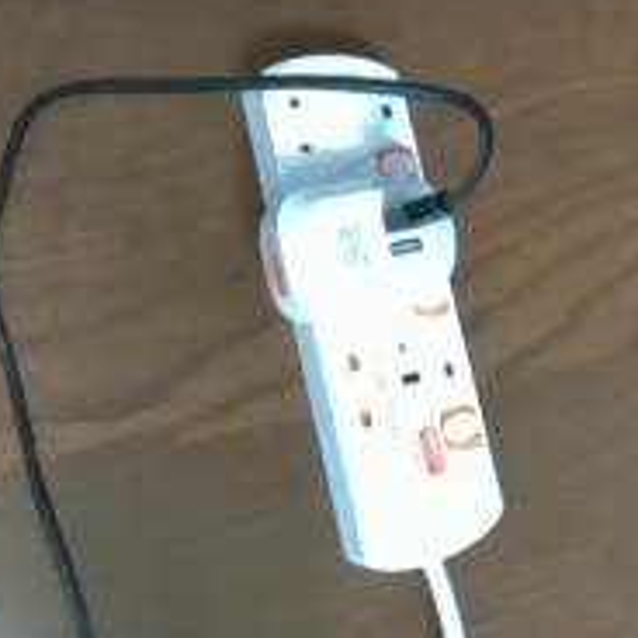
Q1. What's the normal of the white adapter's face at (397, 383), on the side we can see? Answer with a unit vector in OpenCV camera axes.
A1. (0.38, -0.08, -0.92)

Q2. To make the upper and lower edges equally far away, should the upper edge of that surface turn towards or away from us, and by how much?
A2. Turn it towards us by 2°

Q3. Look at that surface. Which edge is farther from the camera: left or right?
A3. Right

